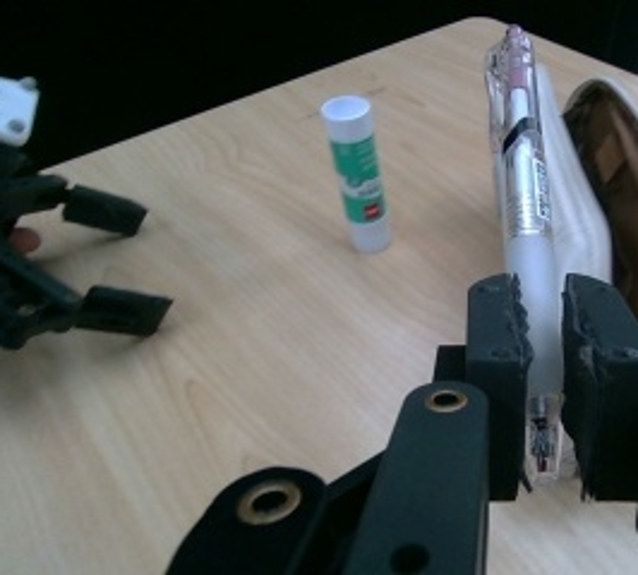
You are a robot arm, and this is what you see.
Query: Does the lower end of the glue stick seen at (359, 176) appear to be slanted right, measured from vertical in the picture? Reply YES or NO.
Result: YES
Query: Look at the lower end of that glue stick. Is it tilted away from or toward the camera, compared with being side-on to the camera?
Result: Away
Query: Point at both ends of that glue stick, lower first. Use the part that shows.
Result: (374, 251) and (343, 96)
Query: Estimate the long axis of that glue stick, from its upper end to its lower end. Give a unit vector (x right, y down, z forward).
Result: x=0.21, y=0.70, z=0.69
